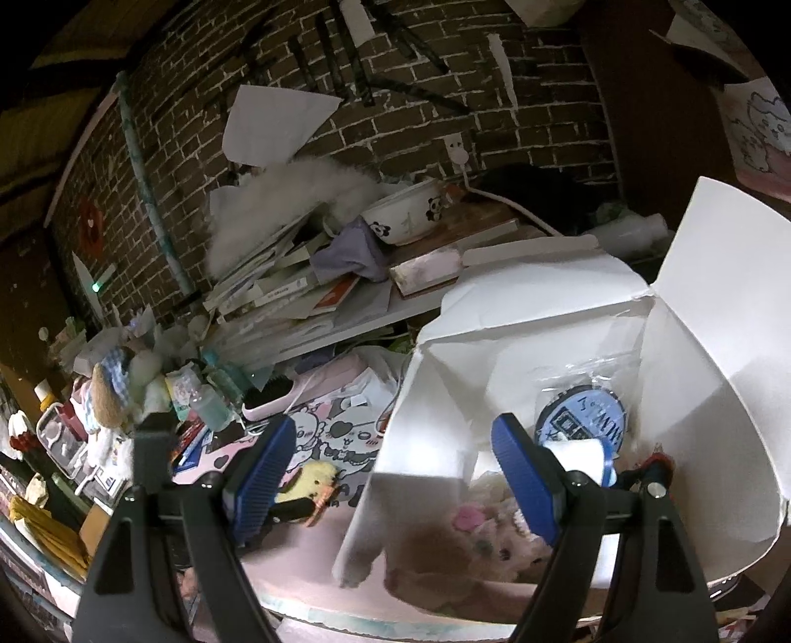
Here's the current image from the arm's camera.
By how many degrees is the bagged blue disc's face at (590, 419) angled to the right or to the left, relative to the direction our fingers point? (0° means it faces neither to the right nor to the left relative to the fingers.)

10° to the left

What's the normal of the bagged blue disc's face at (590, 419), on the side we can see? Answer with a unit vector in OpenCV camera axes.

x=-0.17, y=0.03, z=-0.98

